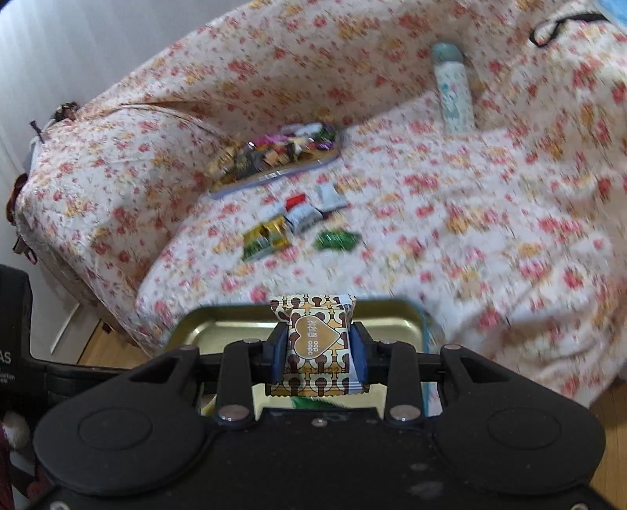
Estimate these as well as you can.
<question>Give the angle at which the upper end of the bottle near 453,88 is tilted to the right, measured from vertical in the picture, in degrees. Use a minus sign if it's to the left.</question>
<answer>-11</answer>
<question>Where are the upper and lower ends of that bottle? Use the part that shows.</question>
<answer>443,42 and 460,134</answer>
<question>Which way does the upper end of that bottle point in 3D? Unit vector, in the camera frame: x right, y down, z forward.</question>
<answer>[-0.21, -0.89, -0.40]</answer>
